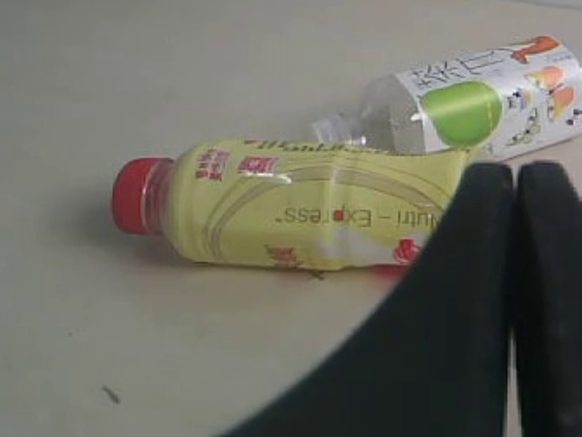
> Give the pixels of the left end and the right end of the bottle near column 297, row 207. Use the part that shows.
column 112, row 199 and column 465, row 215
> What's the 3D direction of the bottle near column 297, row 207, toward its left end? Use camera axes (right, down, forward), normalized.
(-0.92, -0.08, 0.38)
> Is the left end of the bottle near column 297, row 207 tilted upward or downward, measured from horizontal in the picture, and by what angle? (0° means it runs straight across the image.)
upward by 3 deg
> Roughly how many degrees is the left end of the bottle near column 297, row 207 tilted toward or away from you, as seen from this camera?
away from me by 23 deg
